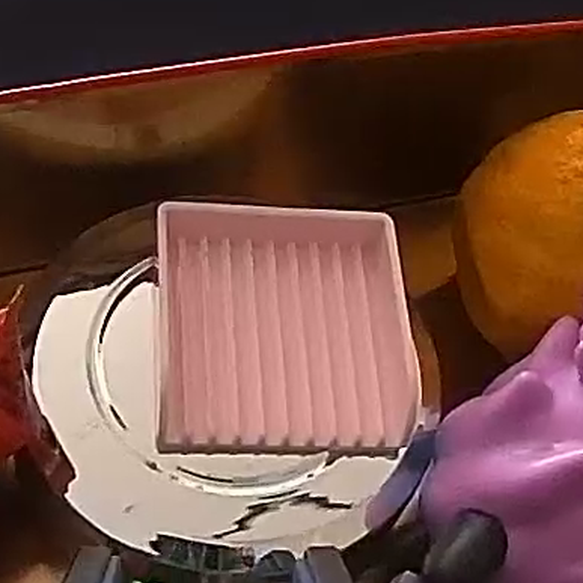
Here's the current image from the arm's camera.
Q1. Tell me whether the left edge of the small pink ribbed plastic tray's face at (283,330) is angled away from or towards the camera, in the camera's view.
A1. towards

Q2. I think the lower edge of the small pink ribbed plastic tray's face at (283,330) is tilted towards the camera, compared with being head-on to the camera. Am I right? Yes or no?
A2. yes

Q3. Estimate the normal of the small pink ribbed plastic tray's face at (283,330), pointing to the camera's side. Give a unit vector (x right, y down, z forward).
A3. (0.20, -0.42, -0.88)

